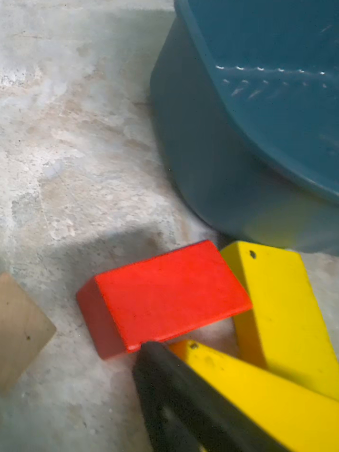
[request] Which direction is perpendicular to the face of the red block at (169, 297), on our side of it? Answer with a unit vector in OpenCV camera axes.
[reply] [0.47, -0.42, -0.78]
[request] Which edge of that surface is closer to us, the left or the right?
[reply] left
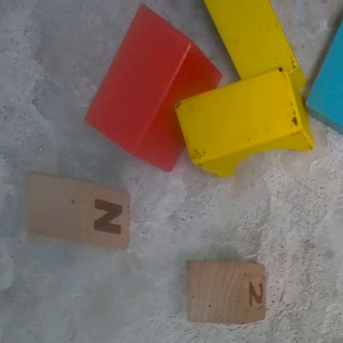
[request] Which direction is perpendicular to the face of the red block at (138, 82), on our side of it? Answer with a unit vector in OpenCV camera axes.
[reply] [-0.52, -0.19, -0.83]
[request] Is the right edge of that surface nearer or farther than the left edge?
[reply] nearer
